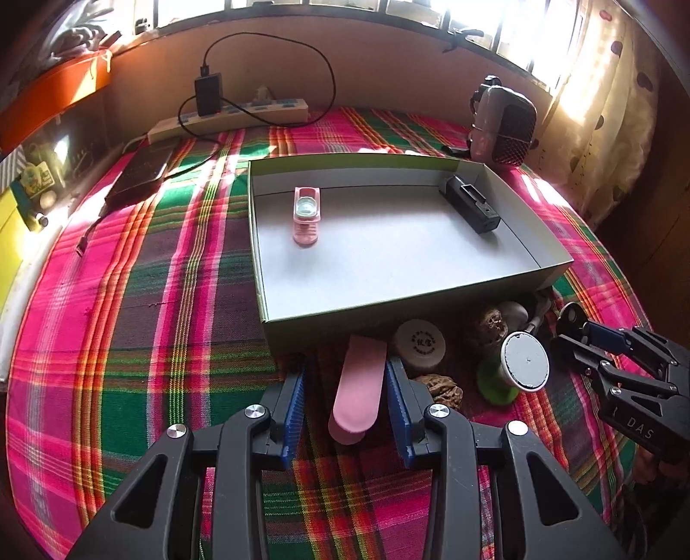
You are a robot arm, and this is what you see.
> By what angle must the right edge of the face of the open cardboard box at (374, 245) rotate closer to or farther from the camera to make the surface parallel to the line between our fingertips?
Turn it 6 deg closer to the camera.
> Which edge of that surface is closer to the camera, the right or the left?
The left edge.
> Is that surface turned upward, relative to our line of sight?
Yes.
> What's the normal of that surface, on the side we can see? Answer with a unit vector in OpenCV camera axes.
(0.12, -0.62, -0.78)
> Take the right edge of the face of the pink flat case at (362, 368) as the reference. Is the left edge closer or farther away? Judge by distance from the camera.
Closer.
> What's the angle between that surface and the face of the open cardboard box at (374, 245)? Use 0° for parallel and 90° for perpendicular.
8 deg.
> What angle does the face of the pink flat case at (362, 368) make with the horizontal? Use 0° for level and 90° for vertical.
8 deg.
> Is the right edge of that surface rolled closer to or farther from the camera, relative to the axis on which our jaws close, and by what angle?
7 deg farther from the camera.
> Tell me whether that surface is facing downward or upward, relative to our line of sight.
Upward.
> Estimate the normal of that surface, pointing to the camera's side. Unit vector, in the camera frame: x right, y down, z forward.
(0.13, -0.72, -0.68)
